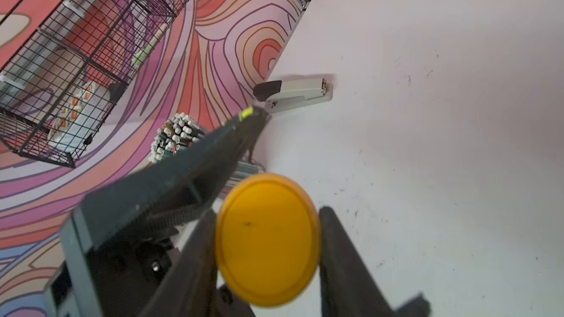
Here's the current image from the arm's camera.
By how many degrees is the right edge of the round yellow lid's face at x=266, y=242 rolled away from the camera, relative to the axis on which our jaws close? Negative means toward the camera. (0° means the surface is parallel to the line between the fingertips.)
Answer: -4
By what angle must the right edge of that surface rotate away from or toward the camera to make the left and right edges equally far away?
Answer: Turn it 5 degrees away from the camera.
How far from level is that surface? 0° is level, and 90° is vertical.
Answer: 42 degrees.
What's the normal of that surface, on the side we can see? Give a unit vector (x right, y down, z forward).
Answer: [-0.03, 0.01, -1.00]
